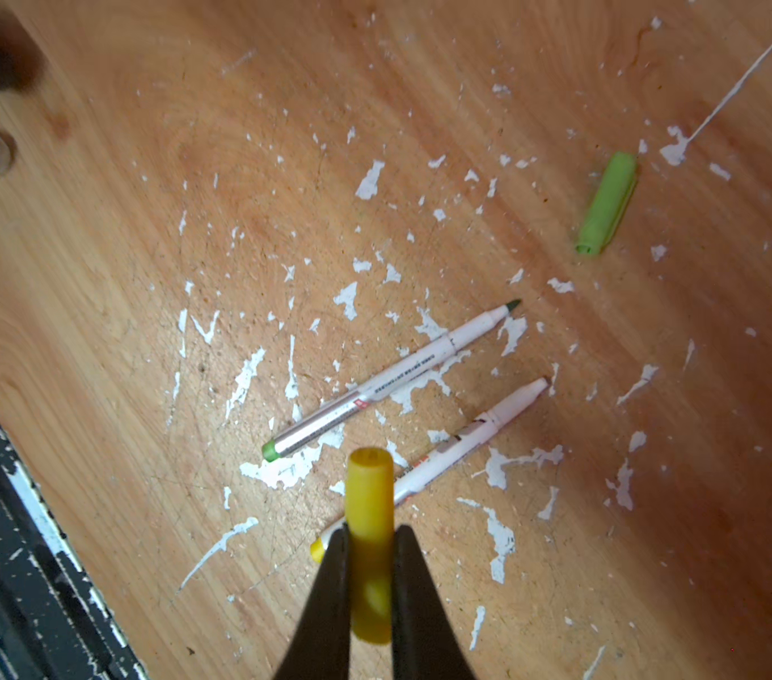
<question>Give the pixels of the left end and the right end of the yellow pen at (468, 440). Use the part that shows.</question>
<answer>(391, 498) and (546, 379)</answer>
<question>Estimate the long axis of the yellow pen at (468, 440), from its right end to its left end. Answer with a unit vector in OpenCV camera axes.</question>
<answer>x=-0.81, y=0.58, z=-0.01</answer>
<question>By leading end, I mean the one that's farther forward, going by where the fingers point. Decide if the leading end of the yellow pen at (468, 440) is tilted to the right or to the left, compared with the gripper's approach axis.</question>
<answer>To the right</answer>
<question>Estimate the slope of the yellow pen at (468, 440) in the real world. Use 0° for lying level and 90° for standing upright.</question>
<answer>3°</answer>
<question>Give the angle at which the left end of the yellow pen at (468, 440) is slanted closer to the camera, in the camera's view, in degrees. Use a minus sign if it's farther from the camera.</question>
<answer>2</answer>
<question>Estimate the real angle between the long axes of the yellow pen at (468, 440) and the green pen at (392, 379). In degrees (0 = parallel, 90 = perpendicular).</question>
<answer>7°</answer>
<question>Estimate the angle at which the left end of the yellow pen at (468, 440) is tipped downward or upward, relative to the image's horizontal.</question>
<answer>37° downward</answer>
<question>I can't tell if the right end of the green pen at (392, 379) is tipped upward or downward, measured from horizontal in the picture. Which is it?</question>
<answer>Upward</answer>
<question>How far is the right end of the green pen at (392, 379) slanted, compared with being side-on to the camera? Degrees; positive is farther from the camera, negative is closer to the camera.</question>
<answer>-5</answer>
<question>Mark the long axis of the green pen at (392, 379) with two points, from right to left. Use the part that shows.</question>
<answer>(520, 302) and (263, 456)</answer>
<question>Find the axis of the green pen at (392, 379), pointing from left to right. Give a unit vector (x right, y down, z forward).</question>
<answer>x=0.87, y=-0.49, z=-0.05</answer>
